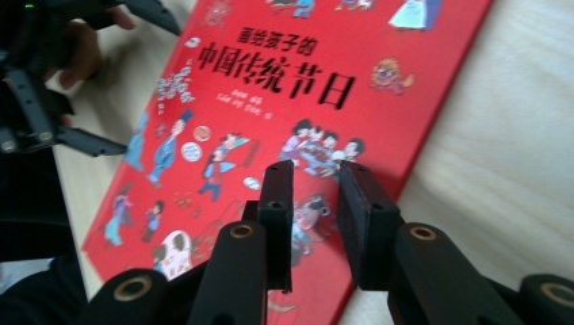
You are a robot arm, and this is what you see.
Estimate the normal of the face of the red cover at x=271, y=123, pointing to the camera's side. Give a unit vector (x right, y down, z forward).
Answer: (-0.50, -0.23, -0.84)
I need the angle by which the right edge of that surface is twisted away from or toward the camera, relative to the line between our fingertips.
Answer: Toward the camera by 30 degrees.
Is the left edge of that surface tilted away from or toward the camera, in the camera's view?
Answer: Away from the camera.
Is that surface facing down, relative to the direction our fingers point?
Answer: No.
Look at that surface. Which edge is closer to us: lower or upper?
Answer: The lower edge.
